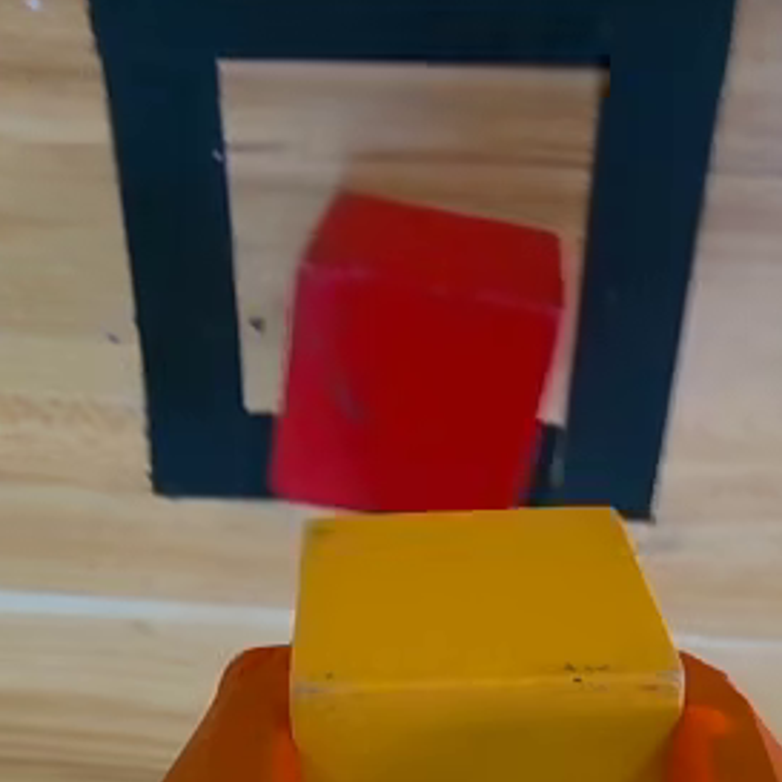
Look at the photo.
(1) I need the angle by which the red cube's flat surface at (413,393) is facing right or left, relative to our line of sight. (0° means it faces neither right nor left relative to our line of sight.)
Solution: left by 7°
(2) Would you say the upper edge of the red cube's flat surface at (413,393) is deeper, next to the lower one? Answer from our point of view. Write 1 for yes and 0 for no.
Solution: 0
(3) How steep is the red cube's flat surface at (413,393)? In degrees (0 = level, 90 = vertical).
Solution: 3°
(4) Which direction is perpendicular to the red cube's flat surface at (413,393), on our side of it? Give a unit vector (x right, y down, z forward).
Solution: [-0.13, 0.45, -0.88]
